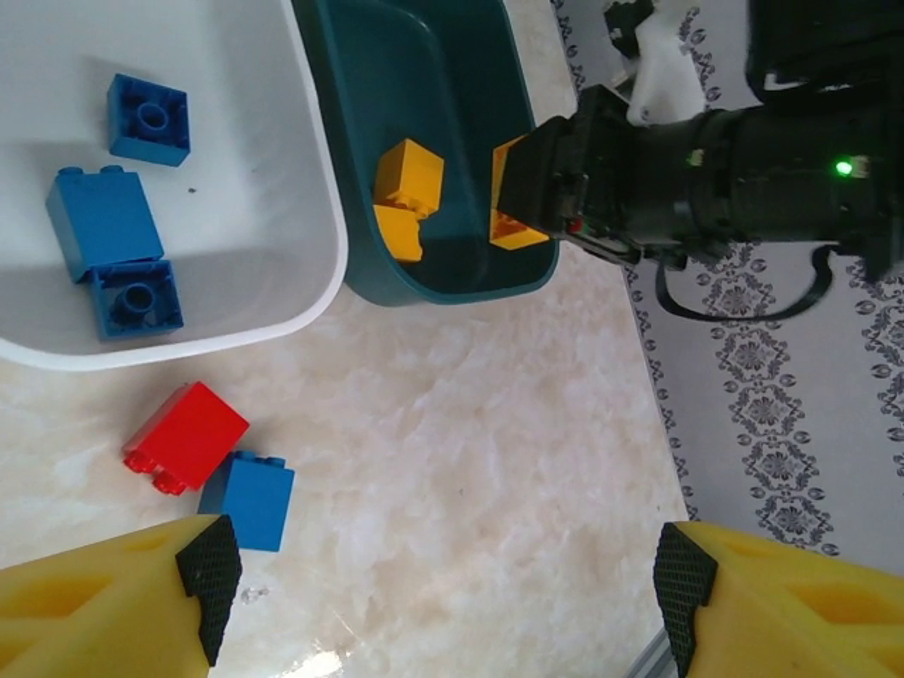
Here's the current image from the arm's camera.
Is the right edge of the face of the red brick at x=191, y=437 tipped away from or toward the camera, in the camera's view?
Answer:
away
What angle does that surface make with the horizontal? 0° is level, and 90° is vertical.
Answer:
2 degrees
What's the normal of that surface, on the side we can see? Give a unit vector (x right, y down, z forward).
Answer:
[0.65, -0.18, -0.74]
